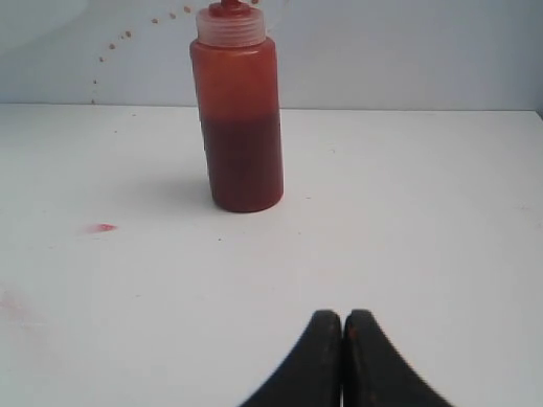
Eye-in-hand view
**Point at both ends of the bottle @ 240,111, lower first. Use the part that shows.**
252,211 and 227,0

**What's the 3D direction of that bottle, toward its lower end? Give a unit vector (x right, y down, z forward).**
x=0.08, y=0.87, z=0.48

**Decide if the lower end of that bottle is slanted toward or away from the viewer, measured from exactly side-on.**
away from the viewer

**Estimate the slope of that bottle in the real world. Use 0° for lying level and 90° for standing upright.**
87 deg

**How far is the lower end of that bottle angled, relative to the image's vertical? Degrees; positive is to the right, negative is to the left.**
7

